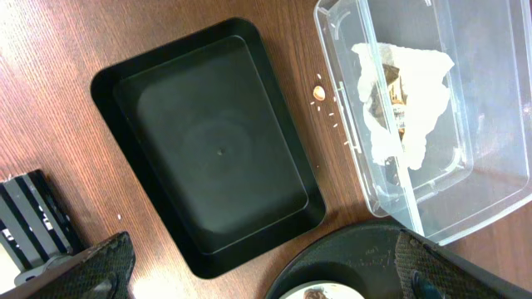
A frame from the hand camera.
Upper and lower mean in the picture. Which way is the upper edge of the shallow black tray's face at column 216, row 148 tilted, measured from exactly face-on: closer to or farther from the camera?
closer to the camera
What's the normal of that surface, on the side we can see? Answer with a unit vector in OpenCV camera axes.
[0.21, 0.17, -0.96]
